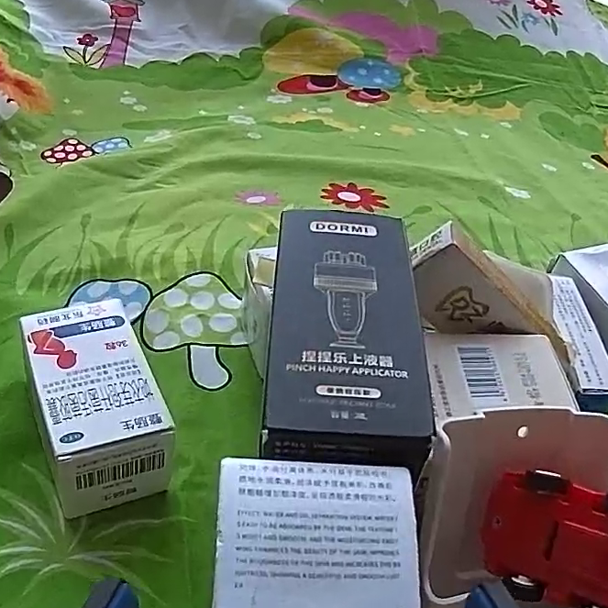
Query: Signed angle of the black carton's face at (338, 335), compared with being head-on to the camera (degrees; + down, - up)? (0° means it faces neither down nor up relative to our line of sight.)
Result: -43
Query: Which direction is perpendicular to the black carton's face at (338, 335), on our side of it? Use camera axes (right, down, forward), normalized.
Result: (0.06, -0.71, -0.70)
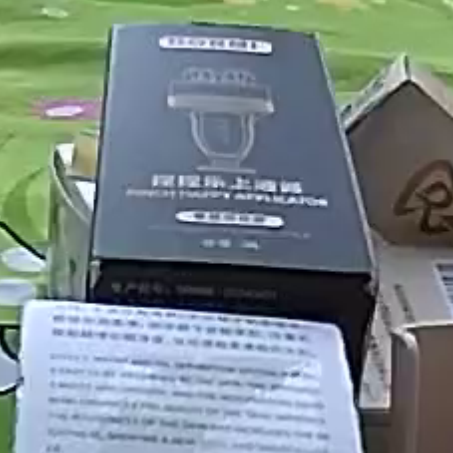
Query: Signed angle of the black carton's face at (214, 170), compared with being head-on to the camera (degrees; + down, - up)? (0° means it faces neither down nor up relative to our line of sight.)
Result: -60
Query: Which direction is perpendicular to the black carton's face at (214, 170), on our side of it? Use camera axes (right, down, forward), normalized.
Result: (0.07, -0.84, -0.53)
